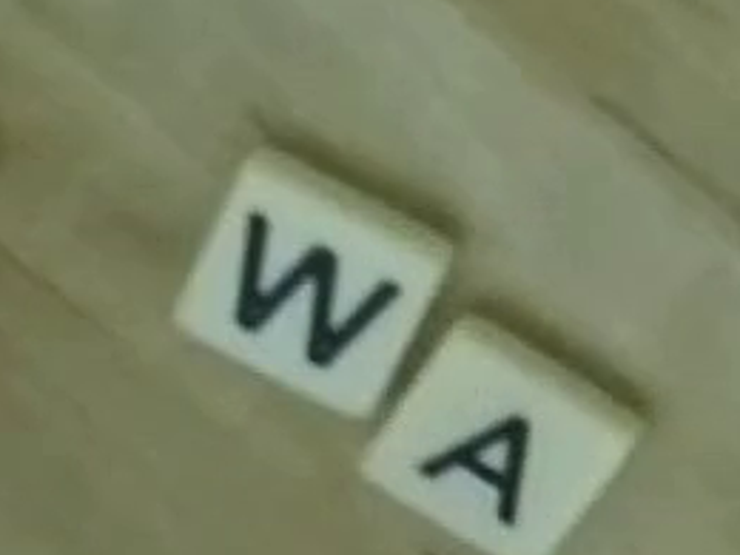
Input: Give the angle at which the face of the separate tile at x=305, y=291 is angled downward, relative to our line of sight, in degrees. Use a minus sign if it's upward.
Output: 28
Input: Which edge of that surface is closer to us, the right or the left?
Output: right
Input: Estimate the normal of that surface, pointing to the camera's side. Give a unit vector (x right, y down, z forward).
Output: (-0.32, 0.44, -0.84)
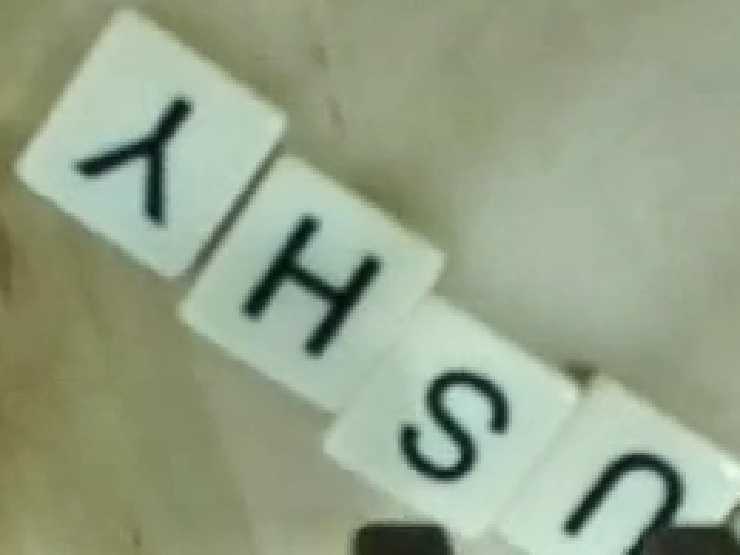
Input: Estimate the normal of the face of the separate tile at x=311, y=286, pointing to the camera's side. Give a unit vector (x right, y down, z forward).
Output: (0.08, 0.23, -0.97)
